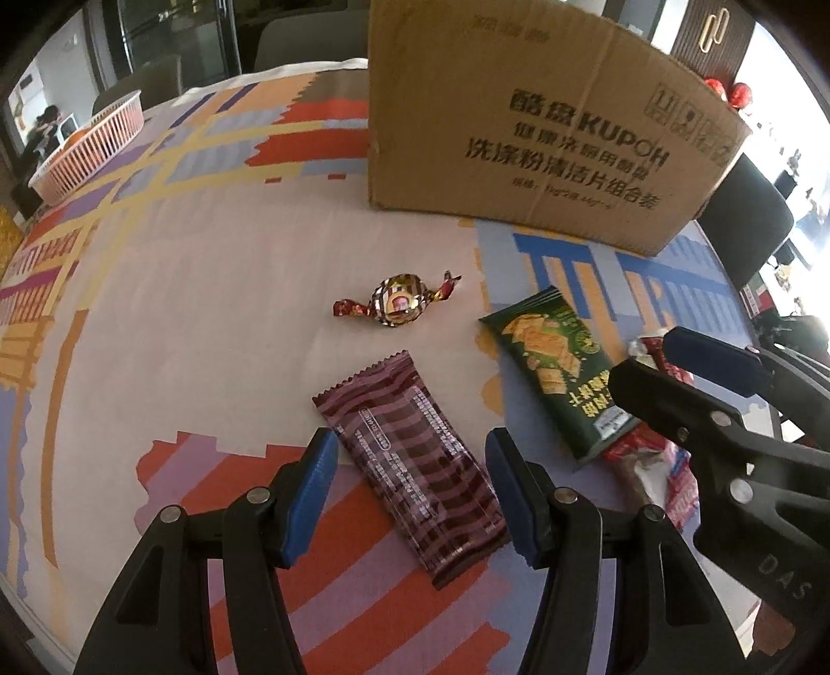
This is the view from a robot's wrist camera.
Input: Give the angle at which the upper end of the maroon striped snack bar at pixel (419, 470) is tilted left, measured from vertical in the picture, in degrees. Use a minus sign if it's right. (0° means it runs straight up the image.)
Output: 31
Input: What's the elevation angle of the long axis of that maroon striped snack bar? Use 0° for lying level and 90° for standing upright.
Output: 0°.
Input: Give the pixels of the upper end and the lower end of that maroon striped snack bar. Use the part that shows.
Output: (362, 370) and (480, 565)
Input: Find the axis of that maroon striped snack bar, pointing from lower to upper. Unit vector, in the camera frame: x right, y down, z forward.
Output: [-0.51, -0.78, 0.36]
